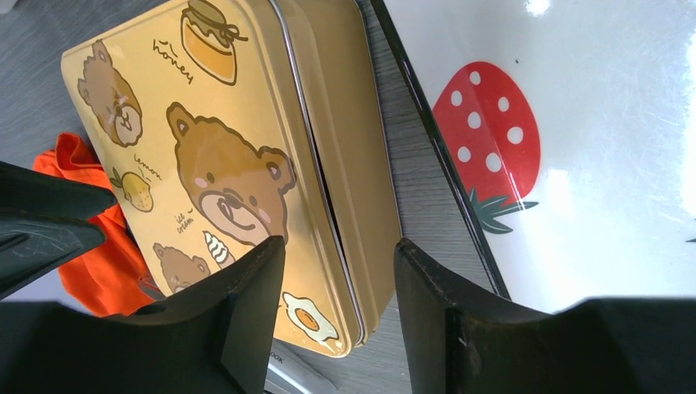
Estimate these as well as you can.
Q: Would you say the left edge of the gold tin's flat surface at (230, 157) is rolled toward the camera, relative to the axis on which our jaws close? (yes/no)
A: no
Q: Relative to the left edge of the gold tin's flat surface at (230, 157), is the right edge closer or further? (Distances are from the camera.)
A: closer
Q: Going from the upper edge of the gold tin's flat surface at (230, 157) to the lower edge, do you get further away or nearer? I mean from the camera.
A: further away
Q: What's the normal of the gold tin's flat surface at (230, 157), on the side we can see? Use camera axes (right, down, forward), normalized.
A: x=-0.49, y=0.44, z=-0.75
